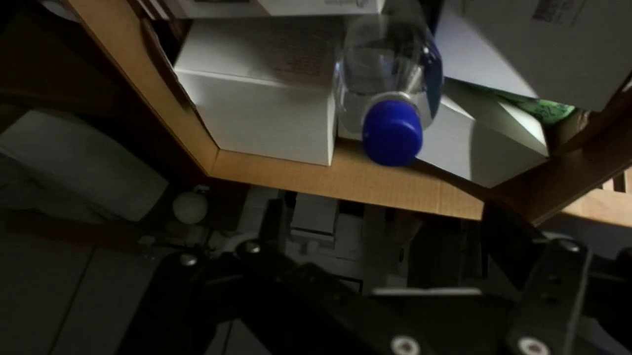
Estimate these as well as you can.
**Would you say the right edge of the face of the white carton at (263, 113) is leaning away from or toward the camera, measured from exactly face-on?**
toward the camera

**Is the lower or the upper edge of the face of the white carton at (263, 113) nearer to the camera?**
the upper edge

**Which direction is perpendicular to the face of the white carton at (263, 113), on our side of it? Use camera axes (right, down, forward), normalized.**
(-0.16, 0.90, -0.40)

